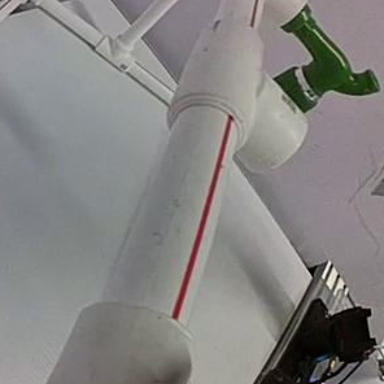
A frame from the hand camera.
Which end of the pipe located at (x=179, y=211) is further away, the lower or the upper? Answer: Upper.
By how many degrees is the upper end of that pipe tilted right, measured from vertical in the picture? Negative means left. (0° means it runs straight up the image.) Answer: 19
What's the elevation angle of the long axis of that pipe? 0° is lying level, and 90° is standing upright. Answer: 2 degrees.
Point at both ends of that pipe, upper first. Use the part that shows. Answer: (x=212, y=107) and (x=143, y=313)
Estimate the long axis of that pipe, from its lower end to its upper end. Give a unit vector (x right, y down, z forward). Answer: [0.24, -0.74, 0.62]
